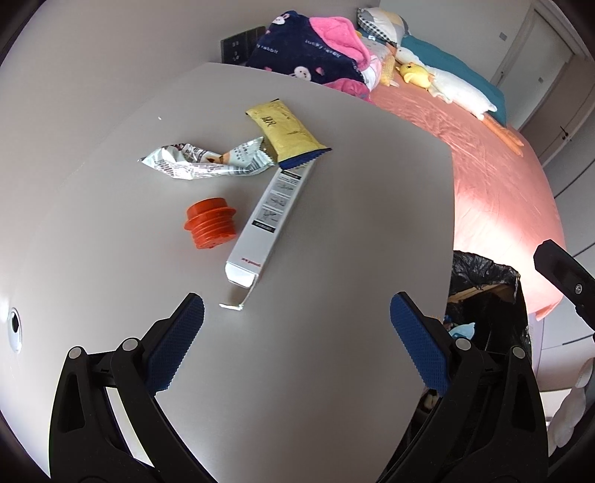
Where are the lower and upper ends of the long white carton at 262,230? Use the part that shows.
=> 224,308 and 303,154
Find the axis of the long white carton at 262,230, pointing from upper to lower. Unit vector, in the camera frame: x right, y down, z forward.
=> x=-0.36, y=0.85, z=-0.39
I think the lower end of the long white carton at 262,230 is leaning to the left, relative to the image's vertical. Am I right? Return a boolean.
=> true
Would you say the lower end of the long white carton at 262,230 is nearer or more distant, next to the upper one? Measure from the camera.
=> nearer
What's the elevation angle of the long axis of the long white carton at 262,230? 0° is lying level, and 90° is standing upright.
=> 1 deg
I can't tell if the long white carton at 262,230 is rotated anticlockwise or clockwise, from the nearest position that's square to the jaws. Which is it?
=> clockwise
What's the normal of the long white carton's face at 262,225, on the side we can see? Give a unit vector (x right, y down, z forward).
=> x=0.12, y=-0.39, z=-0.91
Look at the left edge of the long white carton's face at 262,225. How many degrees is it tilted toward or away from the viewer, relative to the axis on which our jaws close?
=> 6 deg toward the viewer
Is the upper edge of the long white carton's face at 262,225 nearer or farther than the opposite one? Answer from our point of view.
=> farther
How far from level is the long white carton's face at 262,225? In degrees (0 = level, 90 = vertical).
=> 0 deg
